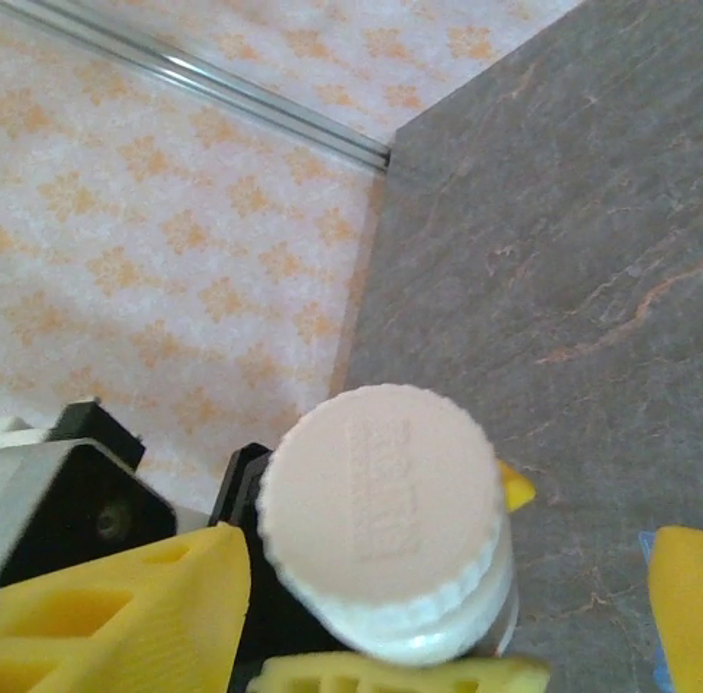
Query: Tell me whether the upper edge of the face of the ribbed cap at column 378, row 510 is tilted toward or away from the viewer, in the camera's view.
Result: away
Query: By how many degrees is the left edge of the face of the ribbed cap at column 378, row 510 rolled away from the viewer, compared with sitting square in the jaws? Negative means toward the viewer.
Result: 5
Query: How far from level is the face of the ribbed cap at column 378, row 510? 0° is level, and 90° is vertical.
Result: 50°
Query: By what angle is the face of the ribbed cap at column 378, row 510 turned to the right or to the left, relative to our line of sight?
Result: 12° left
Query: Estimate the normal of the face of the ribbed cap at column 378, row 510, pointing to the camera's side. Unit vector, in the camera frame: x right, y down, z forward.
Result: x=-0.23, y=-0.56, z=-0.80
